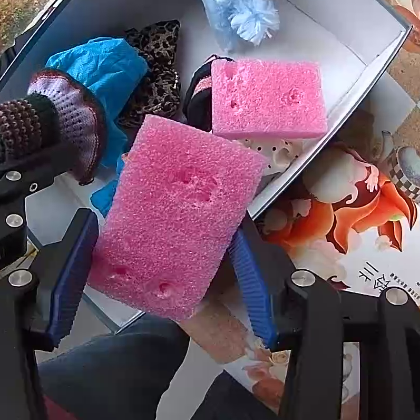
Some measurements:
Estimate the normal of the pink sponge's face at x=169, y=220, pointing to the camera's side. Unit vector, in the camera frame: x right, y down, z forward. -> [0.01, 0.21, -0.98]
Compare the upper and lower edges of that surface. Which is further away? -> Lower
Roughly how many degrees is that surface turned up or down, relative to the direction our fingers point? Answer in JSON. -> {"direction": "up", "degrees": 16}
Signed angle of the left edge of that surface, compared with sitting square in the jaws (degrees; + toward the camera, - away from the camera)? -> -8
